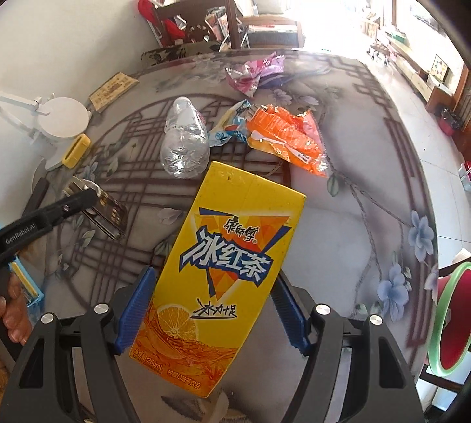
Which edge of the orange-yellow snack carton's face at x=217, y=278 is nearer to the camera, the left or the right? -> right
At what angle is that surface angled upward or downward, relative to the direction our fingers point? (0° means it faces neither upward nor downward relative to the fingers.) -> up by 25 degrees
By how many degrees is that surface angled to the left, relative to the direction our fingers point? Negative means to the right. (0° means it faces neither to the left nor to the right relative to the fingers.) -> 13
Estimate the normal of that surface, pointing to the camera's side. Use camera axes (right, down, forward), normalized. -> x=-0.09, y=-0.22, z=-0.97
